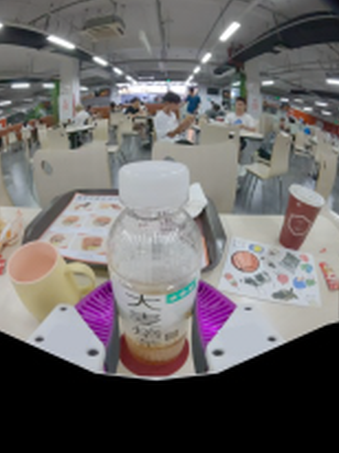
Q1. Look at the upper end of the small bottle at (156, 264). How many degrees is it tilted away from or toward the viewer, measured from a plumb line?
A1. 14 degrees away

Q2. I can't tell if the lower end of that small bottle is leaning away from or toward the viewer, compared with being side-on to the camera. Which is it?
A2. away

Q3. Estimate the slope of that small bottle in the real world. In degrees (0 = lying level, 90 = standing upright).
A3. 76 degrees

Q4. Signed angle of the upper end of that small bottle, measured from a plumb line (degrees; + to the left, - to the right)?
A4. 2

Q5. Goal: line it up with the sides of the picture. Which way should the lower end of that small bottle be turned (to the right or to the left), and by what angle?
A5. turn it 2 degrees left

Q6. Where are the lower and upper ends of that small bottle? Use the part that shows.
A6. (159, 364) and (154, 161)

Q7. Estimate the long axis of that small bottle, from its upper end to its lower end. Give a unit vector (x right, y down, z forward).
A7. [0.00, 0.93, 0.37]

